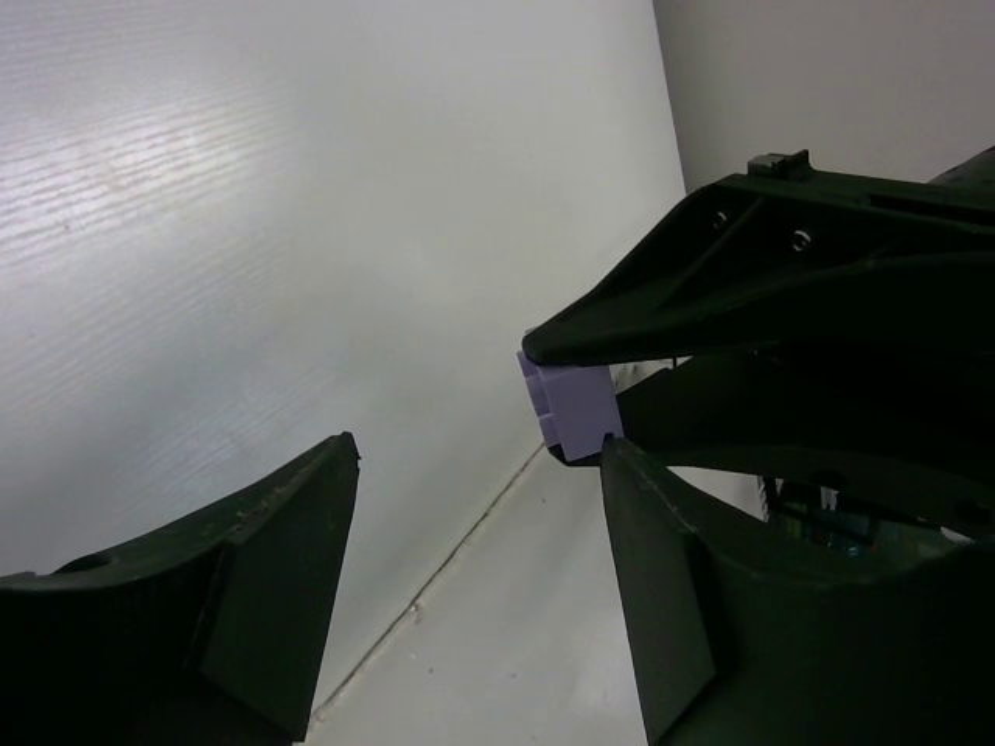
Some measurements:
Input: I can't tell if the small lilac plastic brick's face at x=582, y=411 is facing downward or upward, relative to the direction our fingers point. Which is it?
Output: Up
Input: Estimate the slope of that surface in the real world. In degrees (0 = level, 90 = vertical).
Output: 49 degrees
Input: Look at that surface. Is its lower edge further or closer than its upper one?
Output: Further
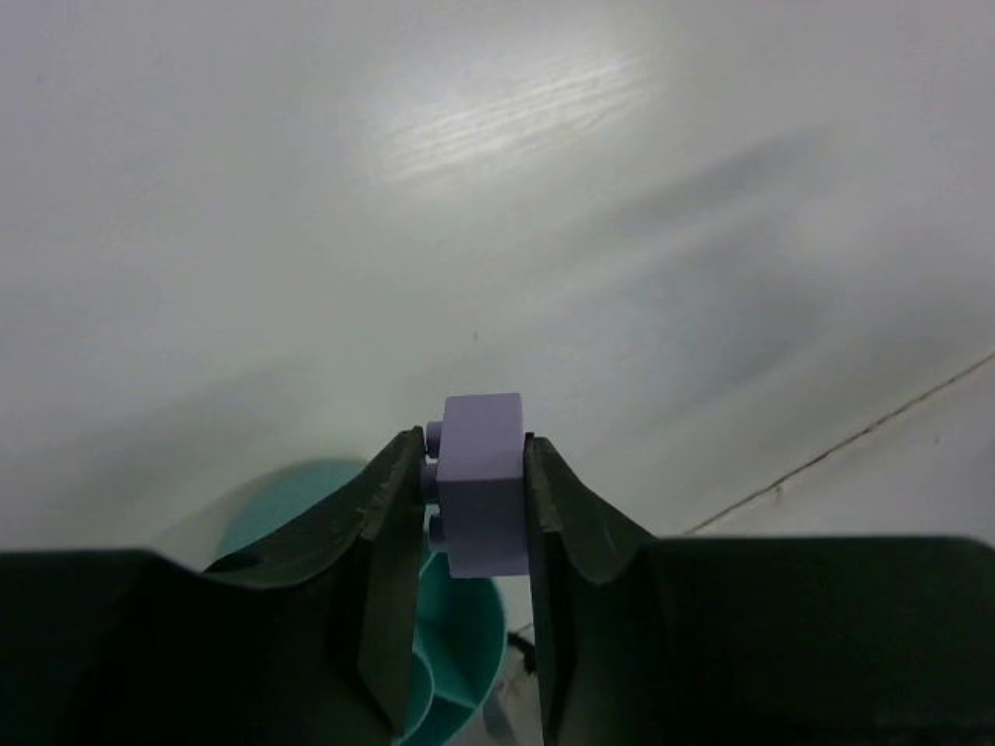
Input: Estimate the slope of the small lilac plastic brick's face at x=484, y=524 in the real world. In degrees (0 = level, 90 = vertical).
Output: 25 degrees
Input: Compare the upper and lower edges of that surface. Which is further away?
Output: Lower
